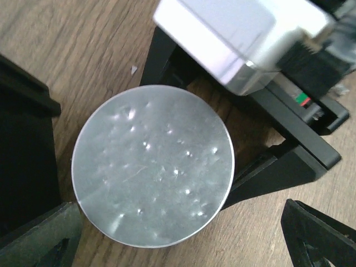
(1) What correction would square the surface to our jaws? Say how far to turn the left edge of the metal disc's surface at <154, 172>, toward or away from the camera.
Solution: Turn it away from the camera by 2 degrees
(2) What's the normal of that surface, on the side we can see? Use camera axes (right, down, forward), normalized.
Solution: x=0.01, y=-0.30, z=-0.95
